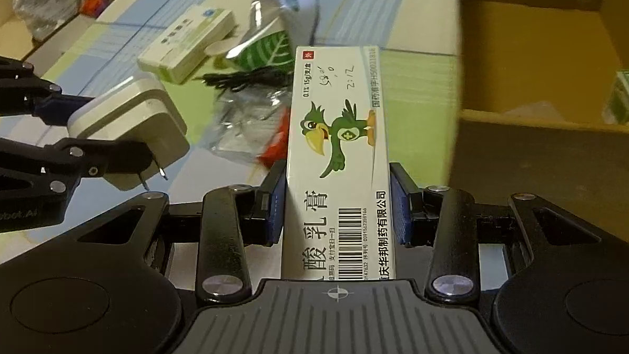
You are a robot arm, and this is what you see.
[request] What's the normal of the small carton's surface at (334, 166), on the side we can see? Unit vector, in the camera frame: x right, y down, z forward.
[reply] x=-0.07, y=-0.38, z=-0.92
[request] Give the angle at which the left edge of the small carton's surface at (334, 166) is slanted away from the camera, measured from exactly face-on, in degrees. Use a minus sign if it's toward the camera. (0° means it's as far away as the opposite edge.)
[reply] 1
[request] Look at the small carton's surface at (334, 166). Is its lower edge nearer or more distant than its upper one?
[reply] nearer
